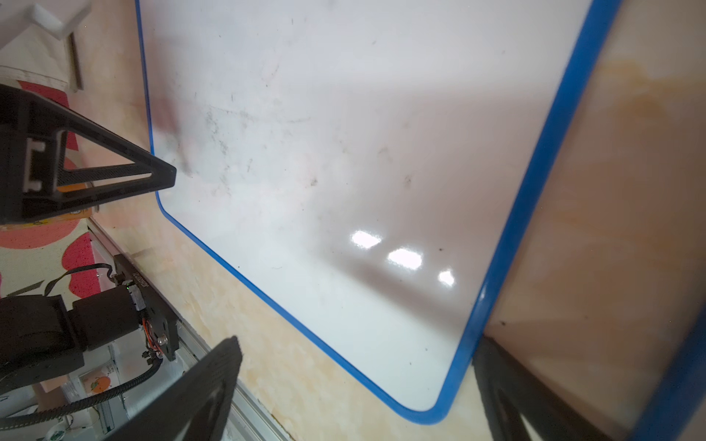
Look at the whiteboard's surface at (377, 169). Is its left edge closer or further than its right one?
further
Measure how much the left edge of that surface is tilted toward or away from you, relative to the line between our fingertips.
away by 33°
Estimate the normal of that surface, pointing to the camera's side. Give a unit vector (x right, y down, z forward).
(-0.55, 0.23, -0.80)
